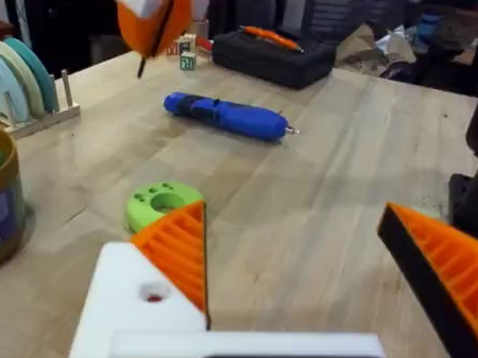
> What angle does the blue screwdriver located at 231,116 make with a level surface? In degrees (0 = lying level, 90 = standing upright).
1°.
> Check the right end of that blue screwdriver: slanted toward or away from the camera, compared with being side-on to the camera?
Toward the camera.
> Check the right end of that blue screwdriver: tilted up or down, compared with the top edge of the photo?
Down.
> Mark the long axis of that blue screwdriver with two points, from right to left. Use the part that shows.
297,134 and 165,99
